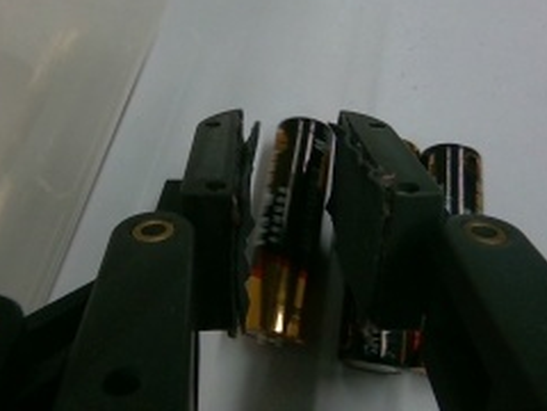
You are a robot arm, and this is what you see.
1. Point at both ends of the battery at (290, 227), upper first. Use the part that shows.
(308, 119) and (270, 343)
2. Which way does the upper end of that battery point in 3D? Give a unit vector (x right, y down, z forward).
[0.18, -0.94, 0.29]
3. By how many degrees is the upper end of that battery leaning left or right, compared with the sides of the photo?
10 degrees right
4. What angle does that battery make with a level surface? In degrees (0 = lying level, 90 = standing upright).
5 degrees
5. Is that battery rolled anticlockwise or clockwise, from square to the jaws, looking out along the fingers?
clockwise
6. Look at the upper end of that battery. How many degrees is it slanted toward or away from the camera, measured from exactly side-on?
15 degrees away
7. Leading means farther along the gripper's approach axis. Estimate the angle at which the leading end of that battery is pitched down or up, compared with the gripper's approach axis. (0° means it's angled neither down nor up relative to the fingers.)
48 degrees up
